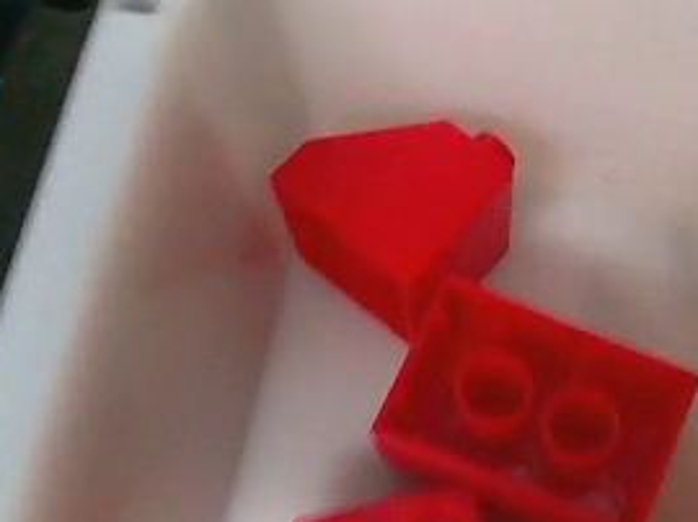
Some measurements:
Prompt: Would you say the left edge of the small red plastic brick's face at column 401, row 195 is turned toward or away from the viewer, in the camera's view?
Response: away

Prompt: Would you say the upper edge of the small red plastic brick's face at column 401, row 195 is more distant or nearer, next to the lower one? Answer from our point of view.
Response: more distant

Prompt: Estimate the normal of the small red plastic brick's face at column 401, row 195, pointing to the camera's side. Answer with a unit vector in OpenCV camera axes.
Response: [-0.20, -0.45, -0.87]

